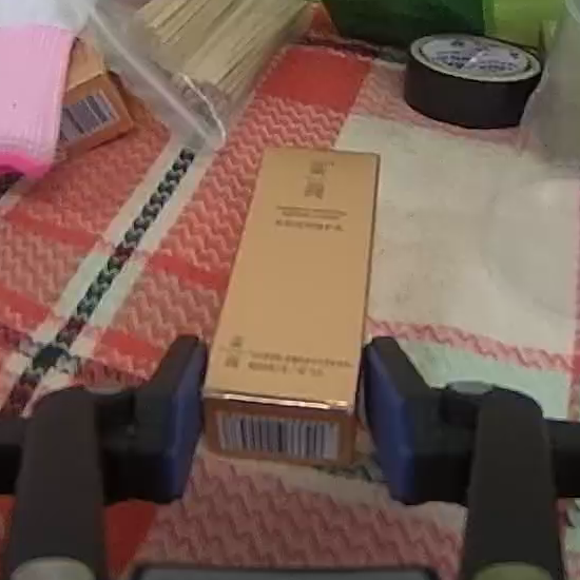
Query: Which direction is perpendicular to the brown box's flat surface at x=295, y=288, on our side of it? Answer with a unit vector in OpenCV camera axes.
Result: x=-0.01, y=-0.68, z=-0.74
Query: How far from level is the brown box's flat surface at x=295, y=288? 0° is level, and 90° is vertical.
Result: 1 degree
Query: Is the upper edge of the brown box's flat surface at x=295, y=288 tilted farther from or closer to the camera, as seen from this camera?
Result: Farther
